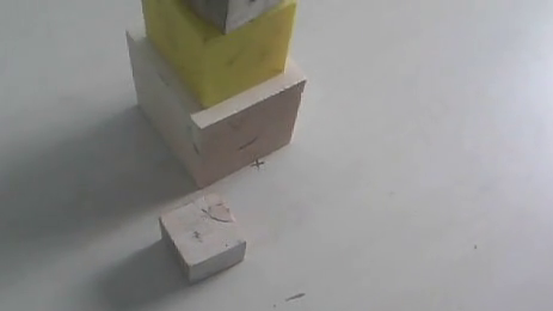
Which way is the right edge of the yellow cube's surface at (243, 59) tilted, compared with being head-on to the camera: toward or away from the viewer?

away

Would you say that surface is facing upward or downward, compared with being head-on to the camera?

down

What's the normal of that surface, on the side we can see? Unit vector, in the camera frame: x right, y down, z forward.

[0.57, 0.74, -0.36]

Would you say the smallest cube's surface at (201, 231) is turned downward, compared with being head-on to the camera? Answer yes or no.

no

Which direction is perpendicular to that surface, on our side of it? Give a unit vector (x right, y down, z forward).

[0.11, -0.48, -0.87]

